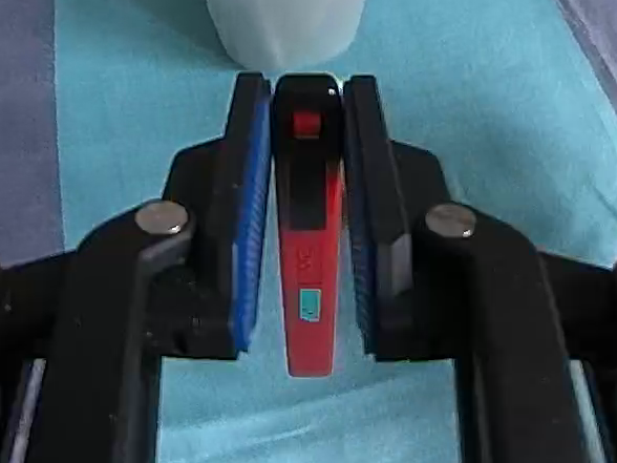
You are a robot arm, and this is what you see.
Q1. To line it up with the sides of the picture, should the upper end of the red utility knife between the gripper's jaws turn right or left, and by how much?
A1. turn it right by 1°

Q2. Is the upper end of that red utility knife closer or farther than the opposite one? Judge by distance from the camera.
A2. closer

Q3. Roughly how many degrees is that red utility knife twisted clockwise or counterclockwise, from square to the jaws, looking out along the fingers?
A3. counterclockwise by 1°

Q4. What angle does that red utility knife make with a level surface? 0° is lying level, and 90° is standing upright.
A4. 62°

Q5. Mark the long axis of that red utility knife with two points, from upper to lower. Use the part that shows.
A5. (309, 75) and (313, 377)

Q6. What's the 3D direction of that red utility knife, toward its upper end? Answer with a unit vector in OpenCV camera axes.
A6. (-0.01, -0.71, -0.70)

